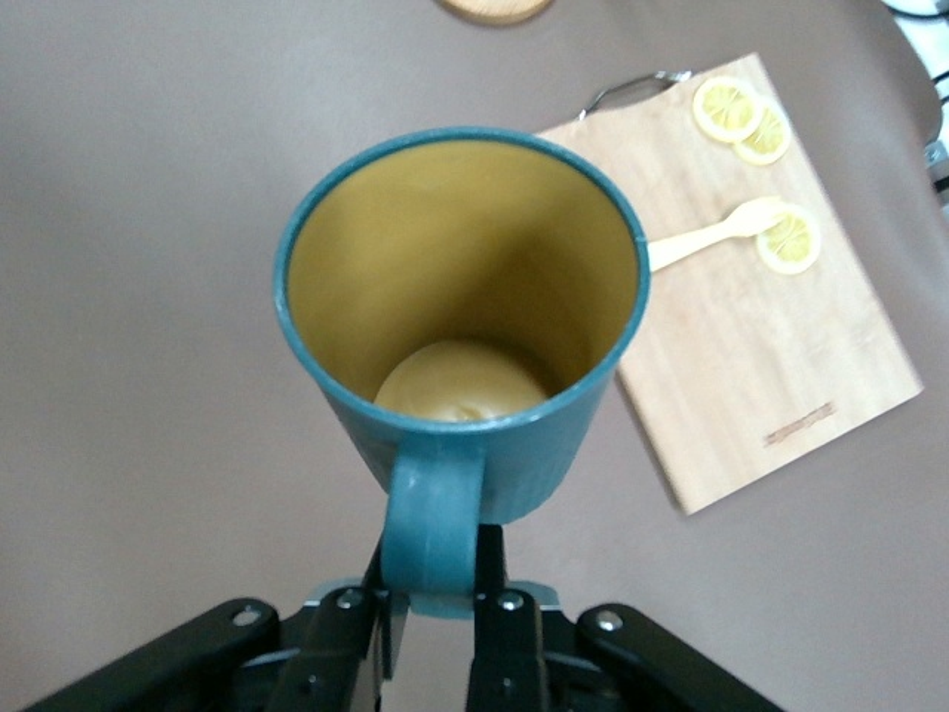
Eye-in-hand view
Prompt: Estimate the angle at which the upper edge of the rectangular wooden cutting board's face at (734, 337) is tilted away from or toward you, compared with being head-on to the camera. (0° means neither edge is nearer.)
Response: away by 10°

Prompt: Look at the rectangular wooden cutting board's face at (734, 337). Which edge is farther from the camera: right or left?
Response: right

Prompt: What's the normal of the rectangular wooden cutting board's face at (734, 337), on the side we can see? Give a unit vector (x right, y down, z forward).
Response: (0.12, -0.12, -0.99)

